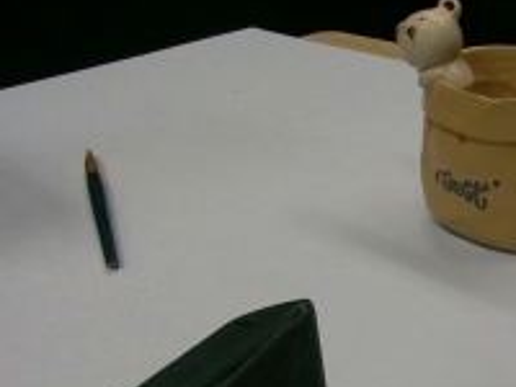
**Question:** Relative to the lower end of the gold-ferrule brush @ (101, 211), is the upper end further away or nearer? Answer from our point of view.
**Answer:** further away

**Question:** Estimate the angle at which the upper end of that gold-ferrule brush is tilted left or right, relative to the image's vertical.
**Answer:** left by 12 deg

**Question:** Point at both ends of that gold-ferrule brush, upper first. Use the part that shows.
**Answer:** (88, 150) and (113, 270)

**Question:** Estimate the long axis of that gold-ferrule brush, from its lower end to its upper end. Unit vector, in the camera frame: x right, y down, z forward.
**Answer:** [-0.22, -0.40, 0.89]

